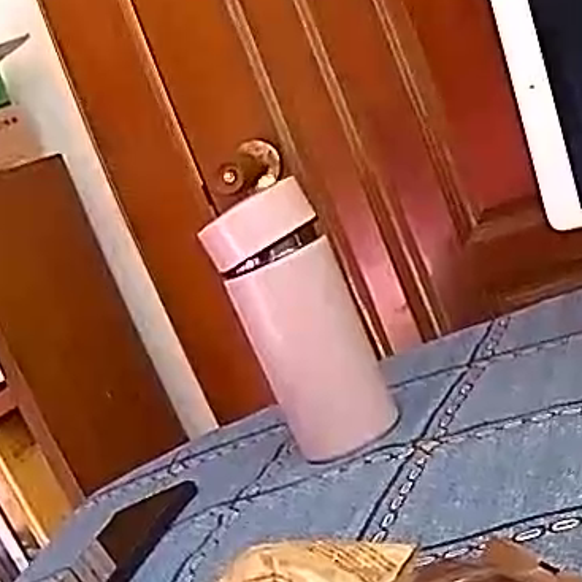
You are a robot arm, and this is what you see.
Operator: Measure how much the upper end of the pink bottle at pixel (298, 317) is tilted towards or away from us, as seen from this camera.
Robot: towards by 9 degrees
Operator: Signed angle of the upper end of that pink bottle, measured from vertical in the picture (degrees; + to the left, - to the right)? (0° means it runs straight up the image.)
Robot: 22
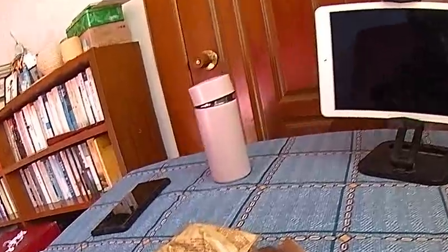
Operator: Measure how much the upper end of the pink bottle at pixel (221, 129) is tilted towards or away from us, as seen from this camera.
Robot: towards by 14 degrees
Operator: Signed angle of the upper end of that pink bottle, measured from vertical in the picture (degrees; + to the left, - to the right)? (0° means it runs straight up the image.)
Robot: 12
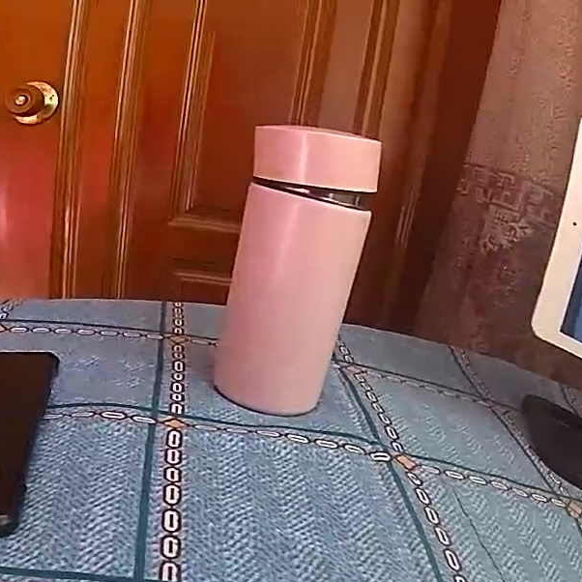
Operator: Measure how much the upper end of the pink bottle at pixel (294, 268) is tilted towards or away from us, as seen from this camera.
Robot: towards by 14 degrees
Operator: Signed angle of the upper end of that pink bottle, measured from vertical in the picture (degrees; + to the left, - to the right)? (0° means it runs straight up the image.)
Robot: -12
